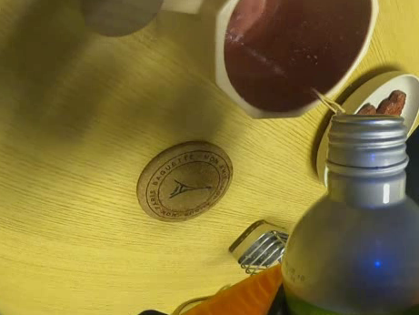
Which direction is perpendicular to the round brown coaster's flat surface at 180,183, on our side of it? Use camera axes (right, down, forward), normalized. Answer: [0.45, 0.53, -0.72]
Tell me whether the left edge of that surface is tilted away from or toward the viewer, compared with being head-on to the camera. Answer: toward
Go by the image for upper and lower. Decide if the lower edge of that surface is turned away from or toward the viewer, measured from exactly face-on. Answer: away
